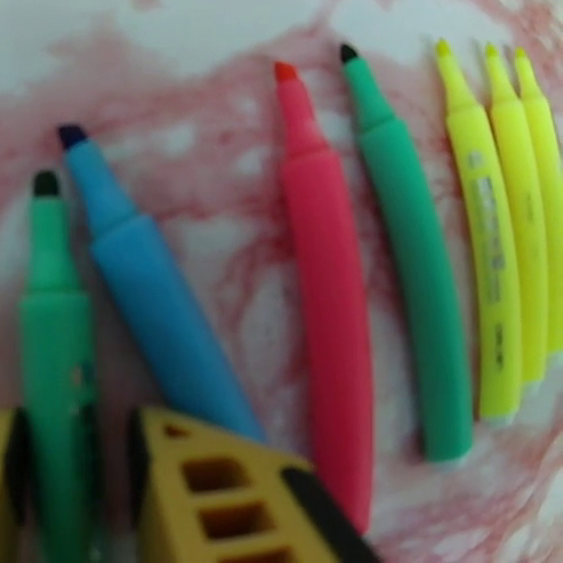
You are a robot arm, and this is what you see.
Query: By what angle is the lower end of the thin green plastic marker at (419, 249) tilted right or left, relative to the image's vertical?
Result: right by 14°
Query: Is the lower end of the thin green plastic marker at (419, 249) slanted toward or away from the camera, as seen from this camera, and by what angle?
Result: away from the camera by 3°
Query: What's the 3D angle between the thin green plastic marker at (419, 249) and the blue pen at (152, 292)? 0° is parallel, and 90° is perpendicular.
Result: 14°
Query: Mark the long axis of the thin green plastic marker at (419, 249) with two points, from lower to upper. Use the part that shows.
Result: (447, 461) and (344, 44)
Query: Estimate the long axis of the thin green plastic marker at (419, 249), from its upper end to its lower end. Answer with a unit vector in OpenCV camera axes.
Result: (0.27, 0.96, 0.02)
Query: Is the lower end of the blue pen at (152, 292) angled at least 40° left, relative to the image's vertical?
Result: nope
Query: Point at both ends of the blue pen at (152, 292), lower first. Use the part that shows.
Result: (237, 455) and (62, 125)
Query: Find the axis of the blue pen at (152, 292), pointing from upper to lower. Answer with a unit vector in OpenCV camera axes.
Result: (0.49, 0.87, 0.09)
